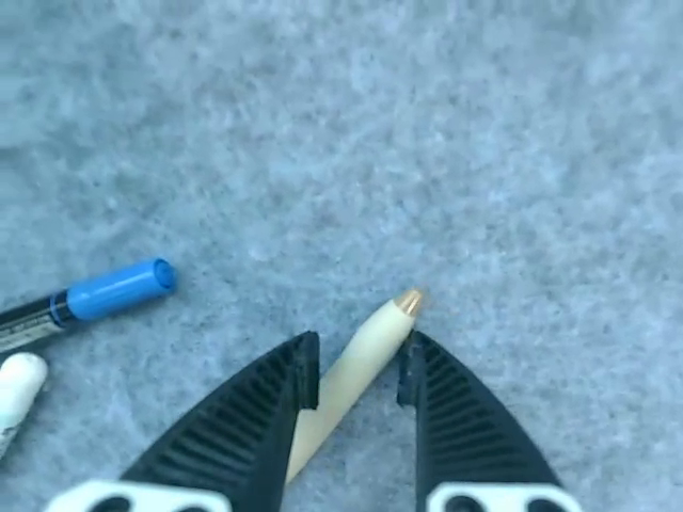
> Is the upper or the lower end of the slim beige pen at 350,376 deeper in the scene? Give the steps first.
Ends: lower 280,475; upper 414,287
Axis, upper to lower (right, down, forward): [-0.57, 0.82, 0.11]
Result: lower
